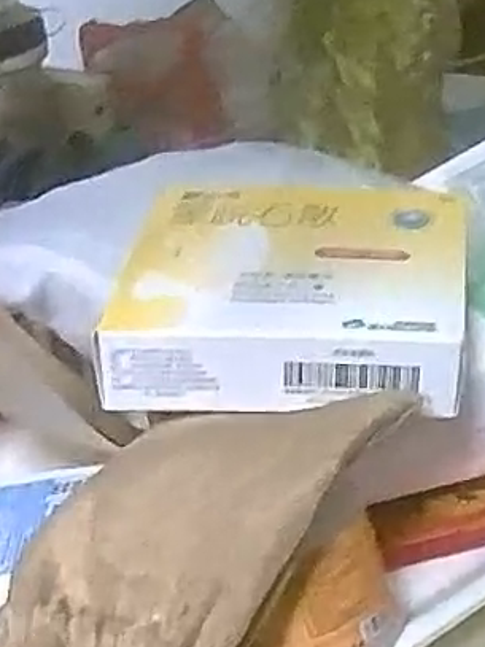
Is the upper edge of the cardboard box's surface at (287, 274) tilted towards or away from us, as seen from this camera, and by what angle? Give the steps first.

Normal (right, down, forward): [-0.04, -0.84, -0.54]
Result: 60 degrees away

